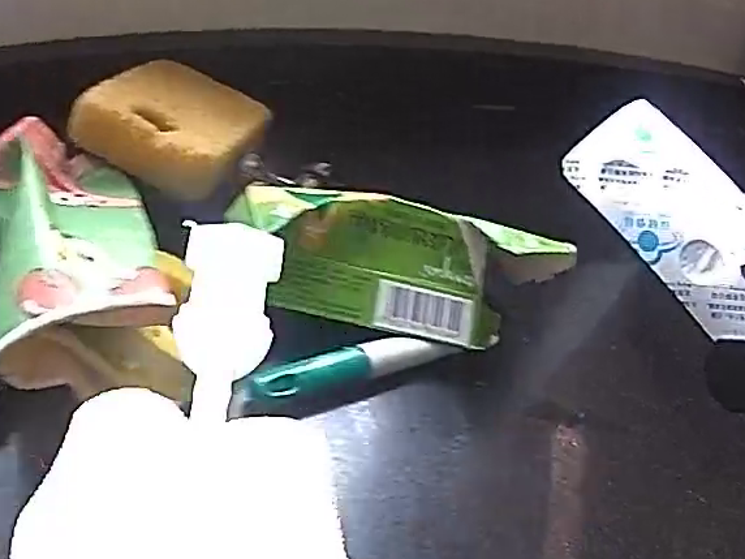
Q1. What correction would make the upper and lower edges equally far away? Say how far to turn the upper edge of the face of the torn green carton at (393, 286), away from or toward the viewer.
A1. Turn it 4 deg toward the viewer

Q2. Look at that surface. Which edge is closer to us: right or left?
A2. Left

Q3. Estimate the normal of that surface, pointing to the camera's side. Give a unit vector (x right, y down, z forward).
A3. [0.26, -0.08, -0.96]

